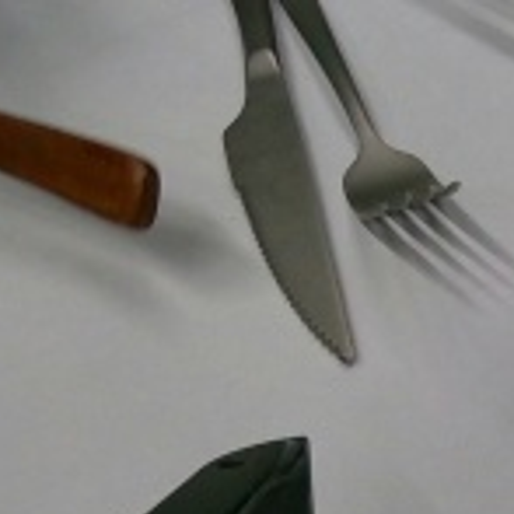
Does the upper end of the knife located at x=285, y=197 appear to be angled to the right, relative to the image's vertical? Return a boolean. False
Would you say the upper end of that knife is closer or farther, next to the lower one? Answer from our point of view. Farther.
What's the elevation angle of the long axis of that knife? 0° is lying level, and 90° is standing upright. 1 deg.
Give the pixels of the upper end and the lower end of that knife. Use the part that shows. x=237, y=1 and x=327, y=367
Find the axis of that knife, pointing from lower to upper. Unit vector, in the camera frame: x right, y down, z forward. (-0.10, -0.63, 0.77)
